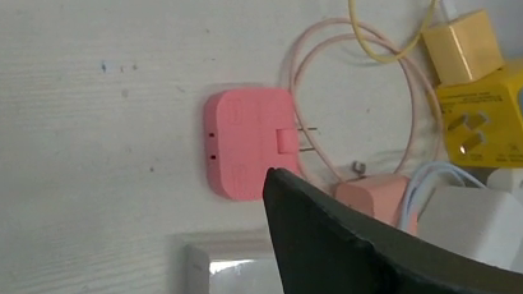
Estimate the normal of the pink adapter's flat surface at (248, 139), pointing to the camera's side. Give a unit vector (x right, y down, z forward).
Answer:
(0.56, -0.02, -0.83)
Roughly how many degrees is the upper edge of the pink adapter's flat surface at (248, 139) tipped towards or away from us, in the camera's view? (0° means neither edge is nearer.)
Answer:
Away from us by 2 deg.
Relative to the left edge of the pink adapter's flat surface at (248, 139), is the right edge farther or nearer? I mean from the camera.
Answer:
Farther.
